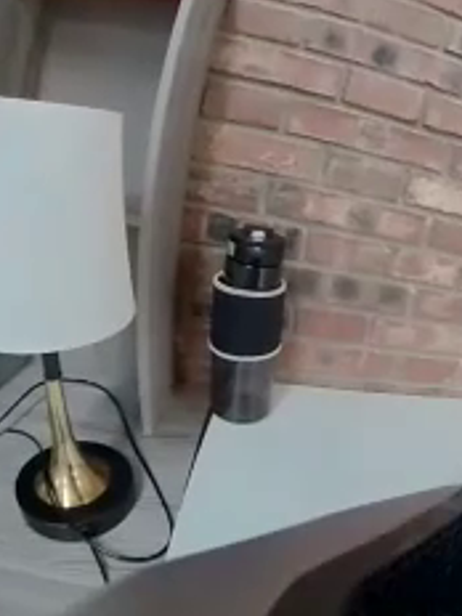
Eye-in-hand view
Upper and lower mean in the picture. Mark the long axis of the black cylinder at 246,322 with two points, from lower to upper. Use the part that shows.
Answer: 238,421 and 260,225
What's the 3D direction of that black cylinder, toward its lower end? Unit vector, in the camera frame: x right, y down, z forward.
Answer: (-0.10, 0.94, 0.32)
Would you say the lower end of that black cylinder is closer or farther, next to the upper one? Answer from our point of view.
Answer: Farther
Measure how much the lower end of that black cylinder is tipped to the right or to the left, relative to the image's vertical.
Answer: Left by 6 deg
